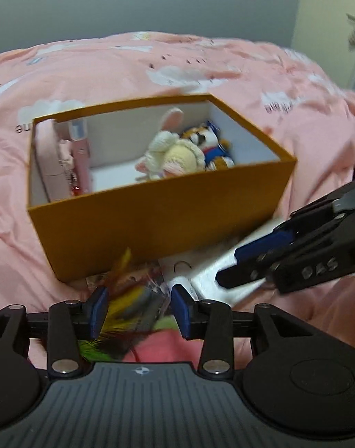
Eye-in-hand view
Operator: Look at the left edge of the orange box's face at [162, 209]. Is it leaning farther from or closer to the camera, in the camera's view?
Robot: Closer.
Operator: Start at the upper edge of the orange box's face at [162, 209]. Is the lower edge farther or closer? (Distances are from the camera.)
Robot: Farther.
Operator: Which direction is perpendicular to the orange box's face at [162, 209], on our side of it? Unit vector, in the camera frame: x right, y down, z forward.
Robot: [0.39, 0.70, -0.60]
